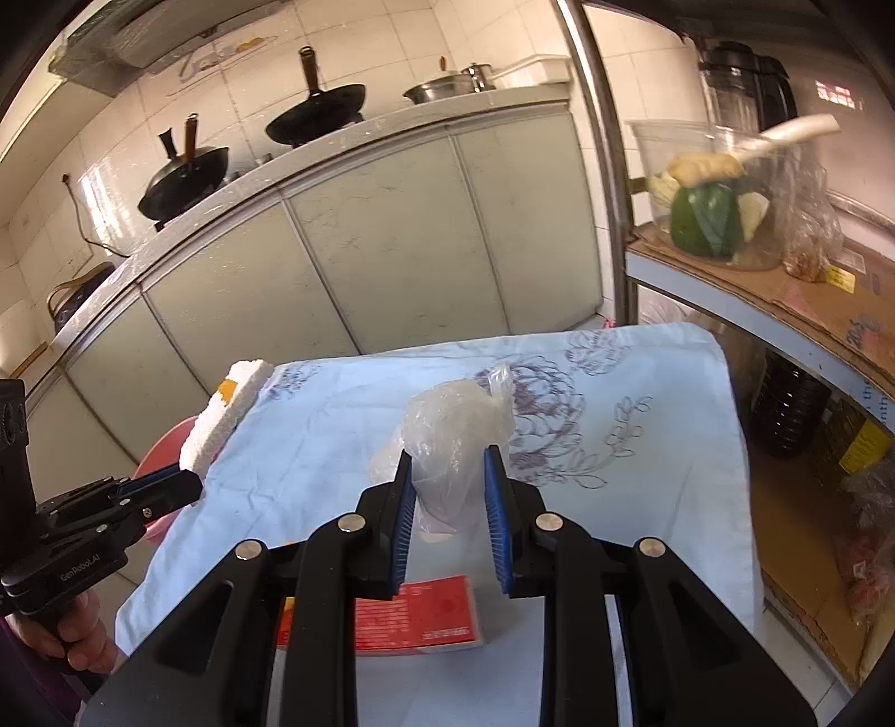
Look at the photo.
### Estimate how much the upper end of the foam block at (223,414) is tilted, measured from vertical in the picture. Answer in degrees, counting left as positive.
-32

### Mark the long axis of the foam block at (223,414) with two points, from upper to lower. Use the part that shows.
(263,356) and (188,474)

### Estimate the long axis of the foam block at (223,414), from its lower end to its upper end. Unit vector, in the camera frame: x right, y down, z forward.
x=0.42, y=-0.78, z=0.47

